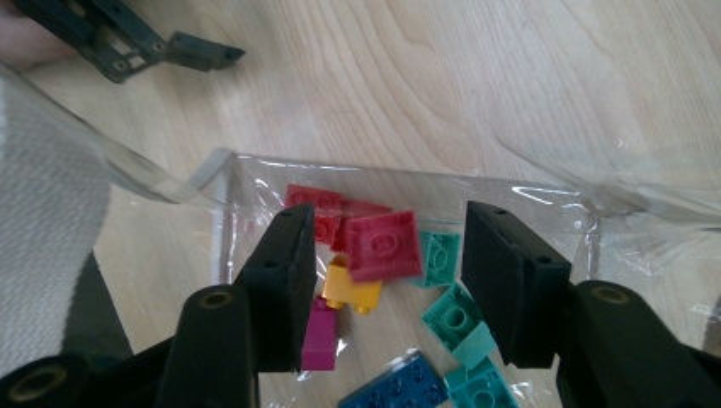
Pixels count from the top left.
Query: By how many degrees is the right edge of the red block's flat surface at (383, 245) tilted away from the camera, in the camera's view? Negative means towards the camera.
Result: -4
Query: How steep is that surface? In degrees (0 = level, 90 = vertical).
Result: 11 deg
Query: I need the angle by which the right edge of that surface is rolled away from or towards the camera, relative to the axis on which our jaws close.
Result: 8 deg towards the camera
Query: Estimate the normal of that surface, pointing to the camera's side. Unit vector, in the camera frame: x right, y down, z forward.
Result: (-0.14, -0.15, -0.98)
